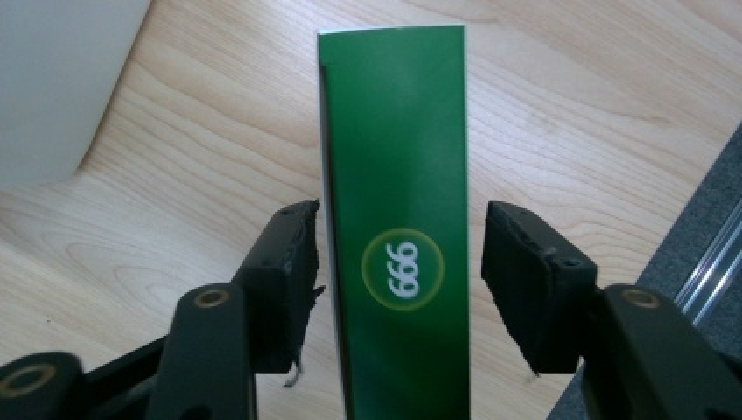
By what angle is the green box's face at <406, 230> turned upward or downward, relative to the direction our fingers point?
9° upward
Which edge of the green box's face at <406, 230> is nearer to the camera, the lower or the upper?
the upper edge
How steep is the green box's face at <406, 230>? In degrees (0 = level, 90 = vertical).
3°
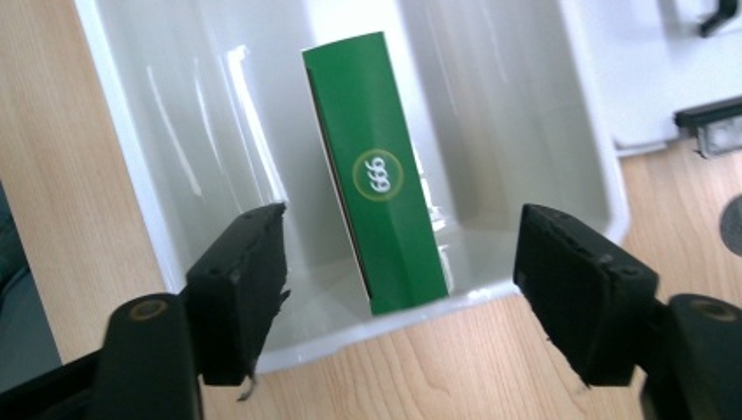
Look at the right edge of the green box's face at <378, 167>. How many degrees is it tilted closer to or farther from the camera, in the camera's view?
3° farther from the camera
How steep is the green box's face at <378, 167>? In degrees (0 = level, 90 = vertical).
2°
